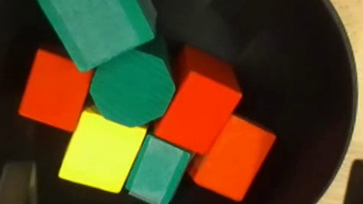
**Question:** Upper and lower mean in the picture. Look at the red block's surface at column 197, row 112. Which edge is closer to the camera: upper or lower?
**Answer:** Upper.

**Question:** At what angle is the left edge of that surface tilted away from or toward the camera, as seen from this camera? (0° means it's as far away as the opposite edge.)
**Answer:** Toward by 5°.

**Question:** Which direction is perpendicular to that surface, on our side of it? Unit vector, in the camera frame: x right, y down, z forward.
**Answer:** [0.06, 0.42, -0.91]

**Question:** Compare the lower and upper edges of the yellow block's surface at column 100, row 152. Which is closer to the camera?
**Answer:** Upper.

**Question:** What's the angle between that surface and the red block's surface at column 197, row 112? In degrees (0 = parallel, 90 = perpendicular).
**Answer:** 6°.

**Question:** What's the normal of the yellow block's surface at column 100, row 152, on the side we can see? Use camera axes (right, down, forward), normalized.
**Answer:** [0.16, 0.40, -0.90]

